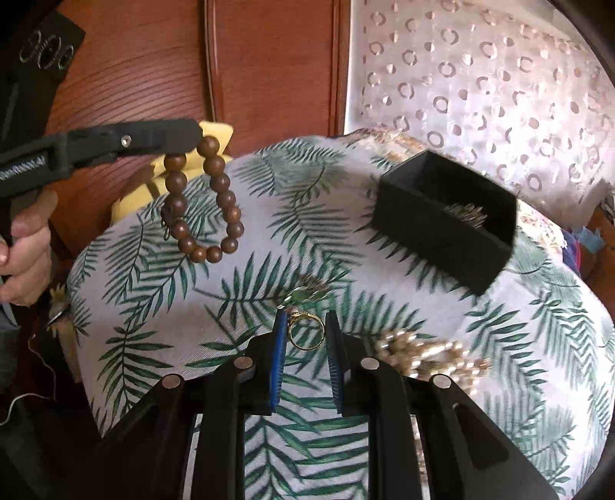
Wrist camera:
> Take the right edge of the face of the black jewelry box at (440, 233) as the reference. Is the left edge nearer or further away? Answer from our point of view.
Further away.
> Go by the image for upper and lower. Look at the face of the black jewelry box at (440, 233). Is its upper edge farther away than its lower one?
No.
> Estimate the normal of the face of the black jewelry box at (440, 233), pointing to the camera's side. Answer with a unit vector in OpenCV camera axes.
[-0.71, 0.52, -0.48]
